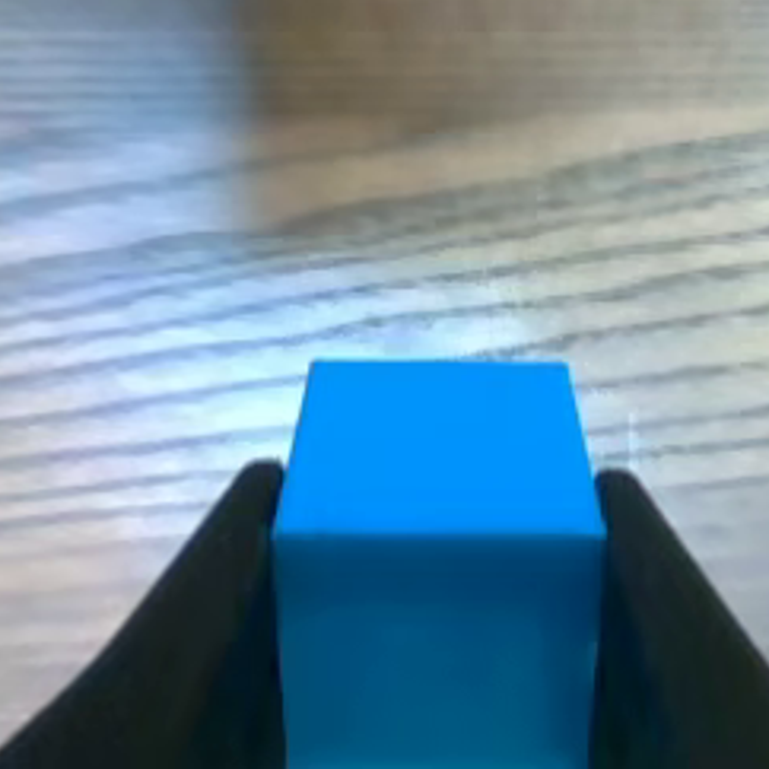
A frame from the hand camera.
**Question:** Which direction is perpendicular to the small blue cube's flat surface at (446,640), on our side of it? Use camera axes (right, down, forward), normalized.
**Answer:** x=-0.01, y=0.40, z=-0.91

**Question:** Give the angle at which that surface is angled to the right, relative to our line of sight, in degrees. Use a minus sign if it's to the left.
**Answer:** 3

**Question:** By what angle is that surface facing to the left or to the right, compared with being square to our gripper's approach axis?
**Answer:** 7 degrees to the right

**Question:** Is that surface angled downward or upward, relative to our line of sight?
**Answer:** Downward

